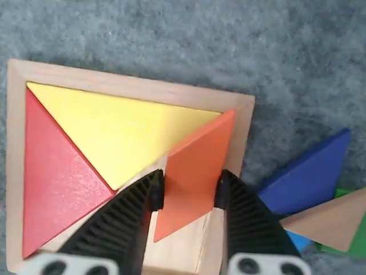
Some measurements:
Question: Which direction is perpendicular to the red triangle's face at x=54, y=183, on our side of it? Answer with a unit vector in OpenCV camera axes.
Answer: (-0.06, 0.22, -0.97)

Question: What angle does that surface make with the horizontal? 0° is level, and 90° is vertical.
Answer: 1°

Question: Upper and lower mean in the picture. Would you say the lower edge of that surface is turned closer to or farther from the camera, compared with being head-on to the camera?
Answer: farther

